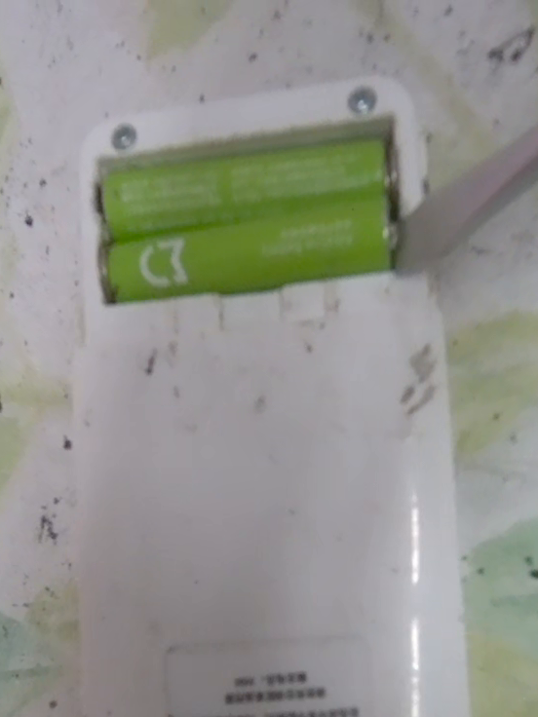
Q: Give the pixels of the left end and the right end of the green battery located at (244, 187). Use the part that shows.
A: (102, 213) and (386, 161)
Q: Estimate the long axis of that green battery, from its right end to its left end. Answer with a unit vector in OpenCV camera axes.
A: [-0.98, 0.14, 0.14]
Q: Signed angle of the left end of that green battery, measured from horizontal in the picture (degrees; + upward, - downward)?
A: -10
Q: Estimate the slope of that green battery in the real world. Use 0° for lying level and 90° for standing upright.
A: 17 degrees
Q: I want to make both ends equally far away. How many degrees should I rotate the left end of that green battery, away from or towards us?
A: Turn it 8 degrees towards us
